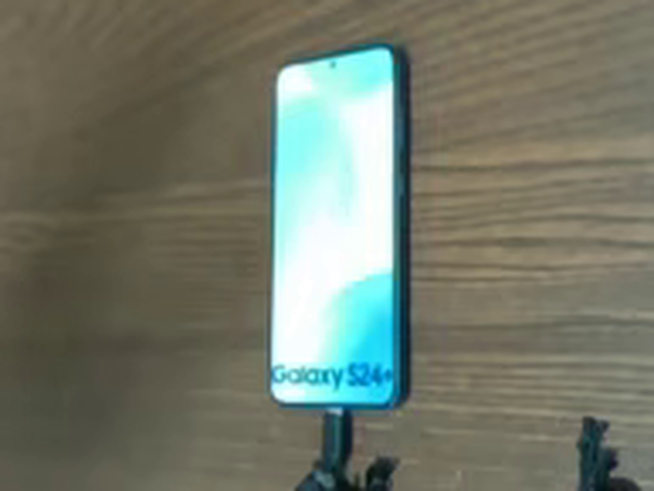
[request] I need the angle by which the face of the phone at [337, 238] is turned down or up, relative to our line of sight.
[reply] Up by 6 degrees
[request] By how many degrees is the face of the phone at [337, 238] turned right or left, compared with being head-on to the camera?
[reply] Left by 42 degrees
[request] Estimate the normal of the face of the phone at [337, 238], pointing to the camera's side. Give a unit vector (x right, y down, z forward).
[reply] (-0.68, -0.07, -0.73)
